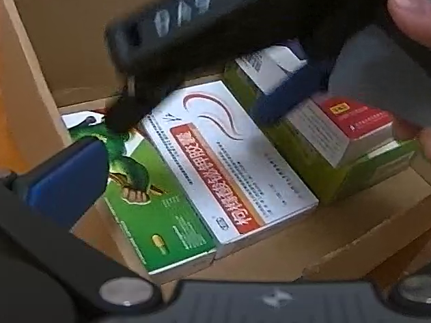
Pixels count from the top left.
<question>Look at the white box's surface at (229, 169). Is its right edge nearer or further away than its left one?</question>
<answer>Further away</answer>
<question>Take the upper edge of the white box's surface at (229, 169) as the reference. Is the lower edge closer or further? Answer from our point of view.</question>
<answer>Closer</answer>
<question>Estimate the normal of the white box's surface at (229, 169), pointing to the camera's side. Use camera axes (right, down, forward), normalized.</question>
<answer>(0.20, -0.63, -0.75)</answer>
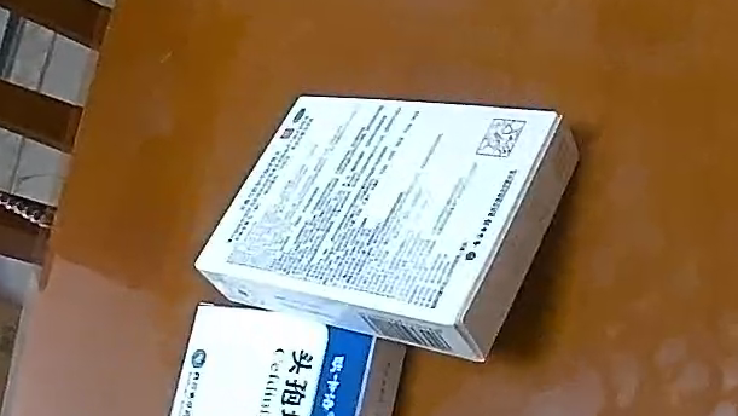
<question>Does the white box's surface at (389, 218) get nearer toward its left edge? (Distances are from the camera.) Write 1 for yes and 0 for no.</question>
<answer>0</answer>
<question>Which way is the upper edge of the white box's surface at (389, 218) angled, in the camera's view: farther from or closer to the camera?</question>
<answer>Farther</answer>
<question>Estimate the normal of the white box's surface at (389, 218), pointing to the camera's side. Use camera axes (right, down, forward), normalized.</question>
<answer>(-0.42, -0.57, -0.70)</answer>
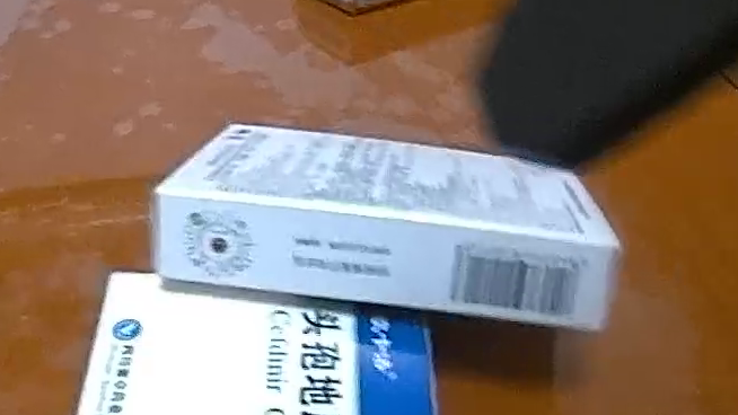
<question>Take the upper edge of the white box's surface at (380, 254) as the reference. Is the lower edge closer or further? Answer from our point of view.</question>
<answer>Further</answer>
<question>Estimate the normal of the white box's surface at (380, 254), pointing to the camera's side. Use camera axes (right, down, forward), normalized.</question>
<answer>(-0.06, 0.25, -0.97)</answer>
